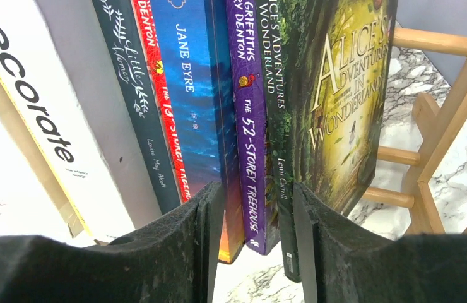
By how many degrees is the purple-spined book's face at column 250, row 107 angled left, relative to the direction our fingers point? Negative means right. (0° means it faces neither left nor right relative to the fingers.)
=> 24
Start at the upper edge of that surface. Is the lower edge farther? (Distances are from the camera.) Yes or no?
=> Yes.
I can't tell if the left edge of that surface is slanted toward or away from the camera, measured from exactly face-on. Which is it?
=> Away.
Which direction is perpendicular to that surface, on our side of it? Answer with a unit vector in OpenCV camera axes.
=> (-0.48, 0.55, -0.69)
